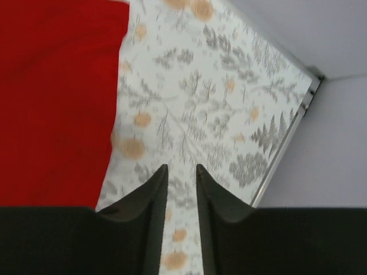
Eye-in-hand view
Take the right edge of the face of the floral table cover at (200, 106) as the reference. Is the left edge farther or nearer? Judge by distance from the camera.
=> Nearer.
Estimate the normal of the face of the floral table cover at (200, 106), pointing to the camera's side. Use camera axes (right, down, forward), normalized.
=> x=0.32, y=0.11, z=-0.94
